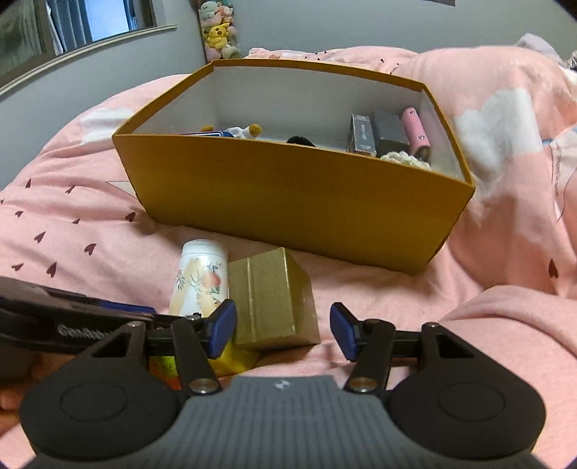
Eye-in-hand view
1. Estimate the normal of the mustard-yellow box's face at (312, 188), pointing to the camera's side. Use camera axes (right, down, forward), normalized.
(-0.24, 0.74, -0.63)
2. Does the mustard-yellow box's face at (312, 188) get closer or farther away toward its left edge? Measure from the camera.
farther away
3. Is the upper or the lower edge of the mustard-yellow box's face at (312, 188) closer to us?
upper
